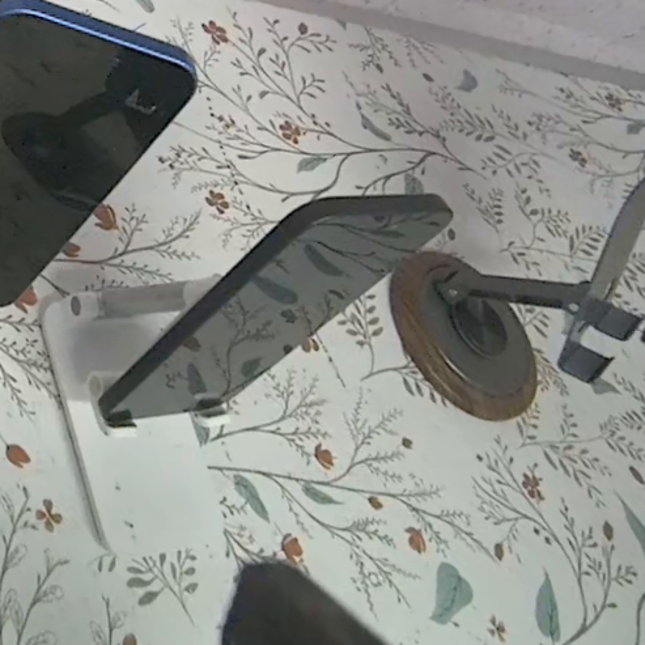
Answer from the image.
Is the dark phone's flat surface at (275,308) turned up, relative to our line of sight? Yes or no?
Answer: no
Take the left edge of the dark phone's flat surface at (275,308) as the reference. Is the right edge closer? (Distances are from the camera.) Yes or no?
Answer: no
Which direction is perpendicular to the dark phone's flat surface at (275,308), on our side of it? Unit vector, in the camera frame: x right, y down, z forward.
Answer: [0.44, 0.85, -0.30]
